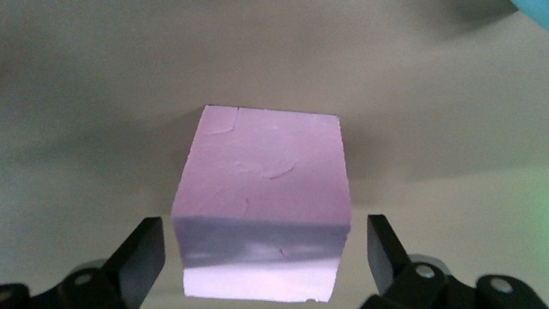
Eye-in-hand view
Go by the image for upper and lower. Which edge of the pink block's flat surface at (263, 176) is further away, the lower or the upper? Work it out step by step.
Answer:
Normal (right, down, forward): (0.07, -0.72, -0.69)
Result: upper
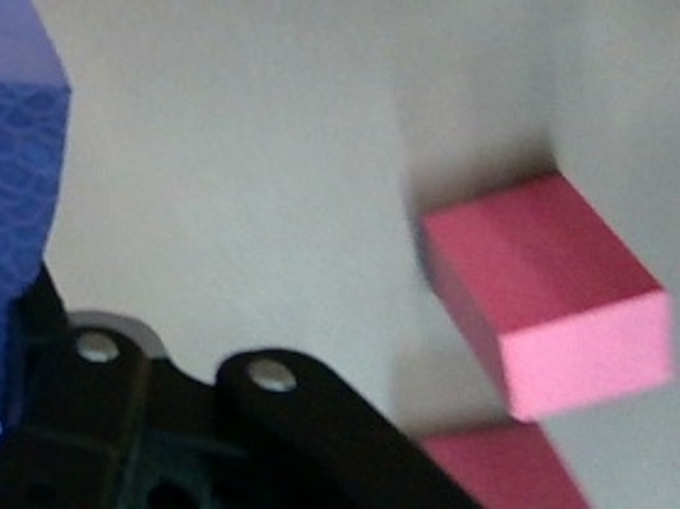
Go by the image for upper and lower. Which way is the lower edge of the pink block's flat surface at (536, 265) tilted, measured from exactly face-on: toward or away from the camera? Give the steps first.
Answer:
Normal (right, down, forward): (-0.08, -0.52, -0.85)
Result: toward
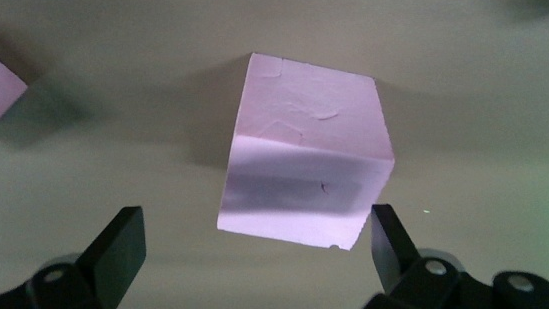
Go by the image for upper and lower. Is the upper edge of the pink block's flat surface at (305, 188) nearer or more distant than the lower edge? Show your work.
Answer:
Normal (right, down, forward): (-0.04, 0.68, -0.73)
Result: nearer
